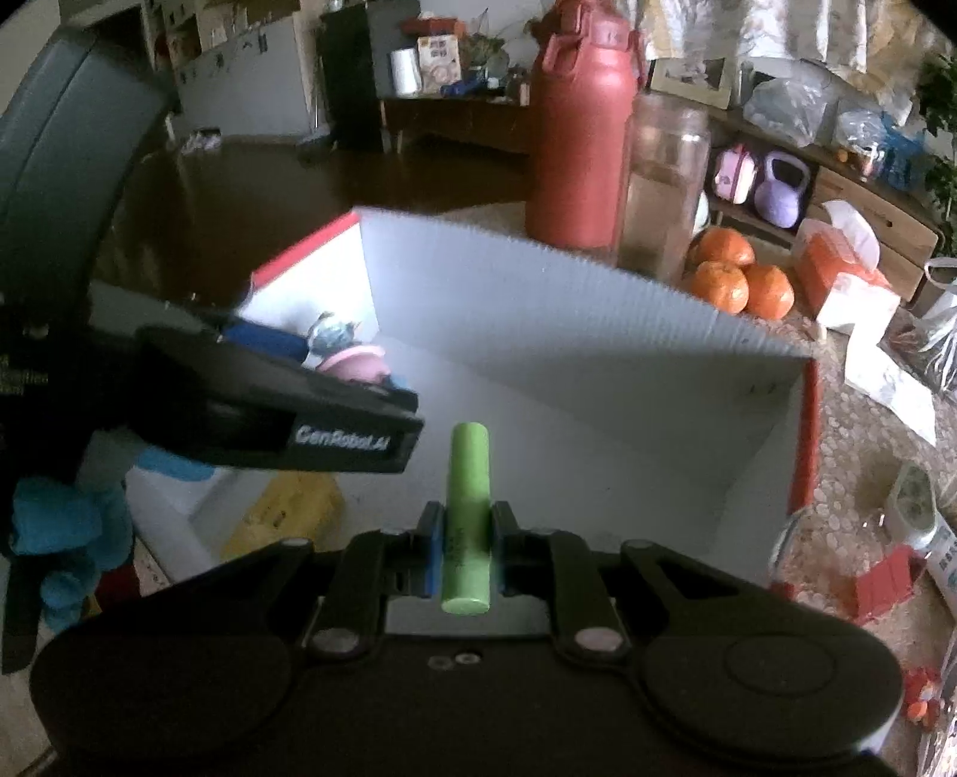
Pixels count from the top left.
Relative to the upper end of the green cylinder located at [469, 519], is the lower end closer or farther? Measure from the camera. closer
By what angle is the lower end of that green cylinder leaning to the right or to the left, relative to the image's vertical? 1° left
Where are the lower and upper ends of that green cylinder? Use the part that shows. [467, 615] and [470, 422]
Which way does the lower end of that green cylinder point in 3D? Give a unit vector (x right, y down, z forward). [0.00, 0.71, -0.71]
